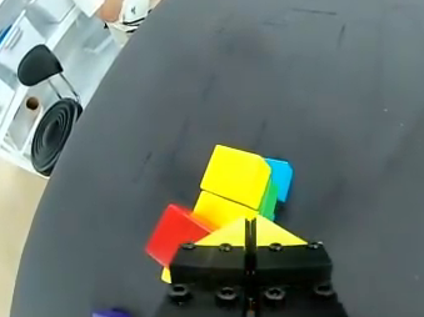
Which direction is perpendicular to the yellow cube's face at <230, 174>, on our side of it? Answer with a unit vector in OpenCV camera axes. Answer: [-0.39, -0.29, -0.87]
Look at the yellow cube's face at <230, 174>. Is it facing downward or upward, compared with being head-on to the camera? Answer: upward
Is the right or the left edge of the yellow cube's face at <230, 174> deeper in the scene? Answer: the left edge
